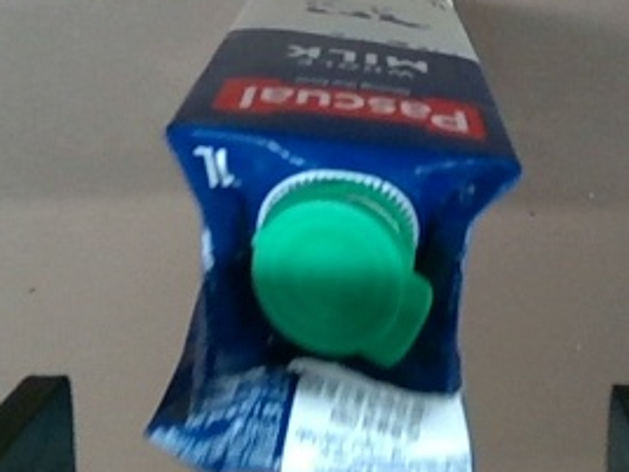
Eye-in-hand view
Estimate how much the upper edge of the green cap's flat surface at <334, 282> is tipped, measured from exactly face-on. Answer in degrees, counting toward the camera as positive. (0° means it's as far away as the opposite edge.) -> 23
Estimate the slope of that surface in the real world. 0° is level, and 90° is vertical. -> 10°
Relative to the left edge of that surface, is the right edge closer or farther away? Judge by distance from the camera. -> Closer
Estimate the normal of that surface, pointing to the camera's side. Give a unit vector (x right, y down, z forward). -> (-0.19, 0.34, -0.92)
